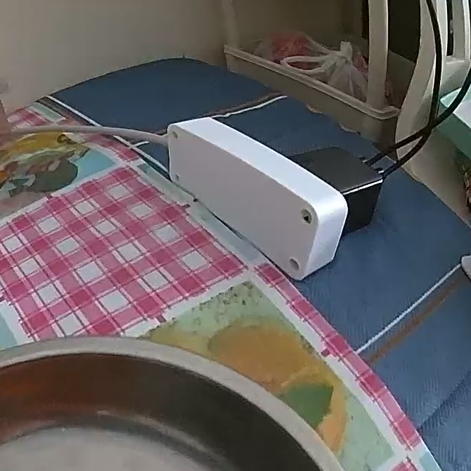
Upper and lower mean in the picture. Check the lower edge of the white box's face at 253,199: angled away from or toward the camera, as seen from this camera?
away

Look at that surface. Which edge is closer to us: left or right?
right

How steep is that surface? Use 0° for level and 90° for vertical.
83°

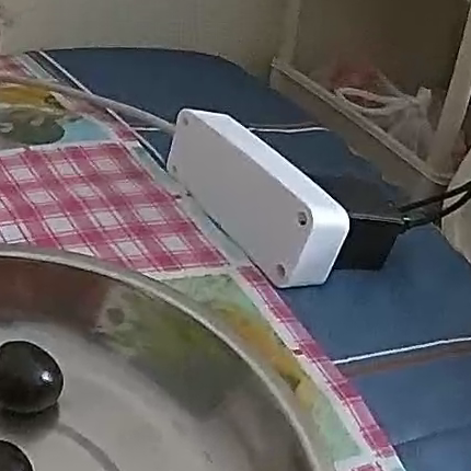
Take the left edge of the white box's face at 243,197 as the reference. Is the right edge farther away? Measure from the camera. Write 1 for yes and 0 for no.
0

